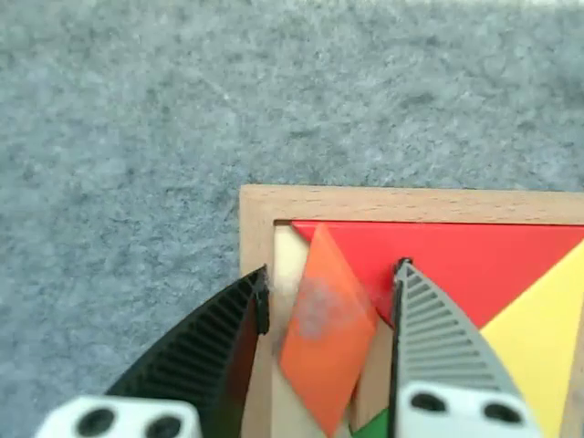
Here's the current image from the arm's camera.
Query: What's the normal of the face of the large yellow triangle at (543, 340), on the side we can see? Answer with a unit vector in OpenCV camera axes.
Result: (0.09, 0.20, -0.98)
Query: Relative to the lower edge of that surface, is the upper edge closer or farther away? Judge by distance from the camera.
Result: closer
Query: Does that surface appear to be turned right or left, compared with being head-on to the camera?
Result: right
